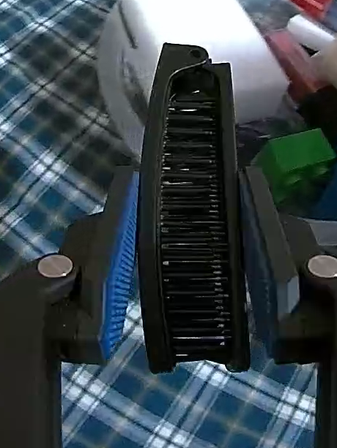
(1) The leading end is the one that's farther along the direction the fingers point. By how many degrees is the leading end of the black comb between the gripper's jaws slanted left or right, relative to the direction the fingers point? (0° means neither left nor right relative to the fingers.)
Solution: 0°
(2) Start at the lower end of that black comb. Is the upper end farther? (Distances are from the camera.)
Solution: Yes
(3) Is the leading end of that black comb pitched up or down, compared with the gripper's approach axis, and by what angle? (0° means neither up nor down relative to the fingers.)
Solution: Up by 32°
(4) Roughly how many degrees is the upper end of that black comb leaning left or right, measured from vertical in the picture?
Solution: 0°
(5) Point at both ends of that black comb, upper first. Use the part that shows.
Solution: (x=189, y=42) and (x=191, y=373)
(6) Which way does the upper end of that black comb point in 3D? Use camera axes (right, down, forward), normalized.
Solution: (0.02, -0.93, 0.37)
